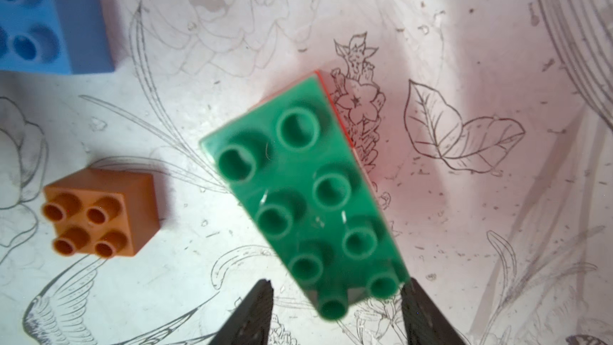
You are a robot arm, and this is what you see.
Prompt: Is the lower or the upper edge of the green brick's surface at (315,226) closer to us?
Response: the upper edge

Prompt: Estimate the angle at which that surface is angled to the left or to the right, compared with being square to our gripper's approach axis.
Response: 7 degrees to the right

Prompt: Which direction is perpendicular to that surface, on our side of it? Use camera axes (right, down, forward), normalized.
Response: x=-0.01, y=0.37, z=-0.93

